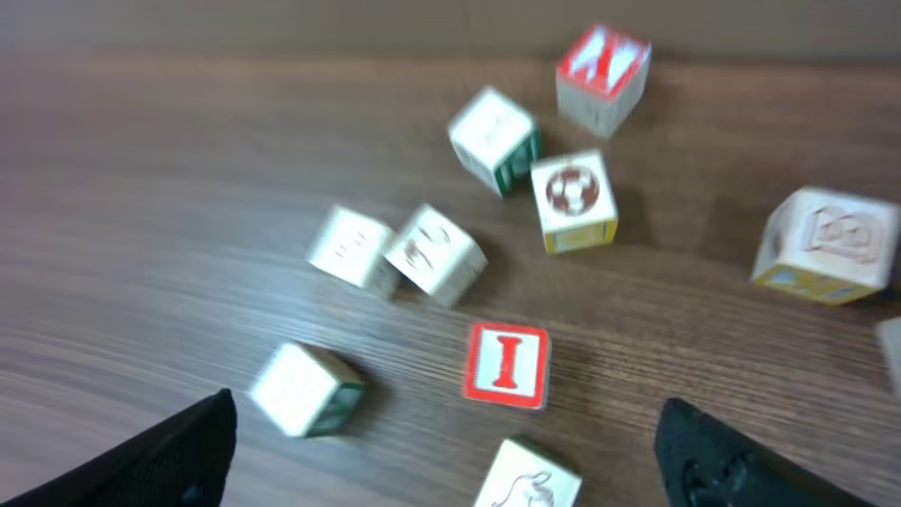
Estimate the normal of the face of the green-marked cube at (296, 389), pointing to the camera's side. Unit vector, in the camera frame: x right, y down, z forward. [-0.27, -0.28, -0.92]
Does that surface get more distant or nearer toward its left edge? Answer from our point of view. more distant
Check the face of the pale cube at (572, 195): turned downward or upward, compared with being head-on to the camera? up
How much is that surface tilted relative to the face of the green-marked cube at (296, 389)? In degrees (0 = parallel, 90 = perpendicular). 3°
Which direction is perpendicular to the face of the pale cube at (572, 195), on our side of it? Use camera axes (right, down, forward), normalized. [-0.32, -0.26, -0.91]
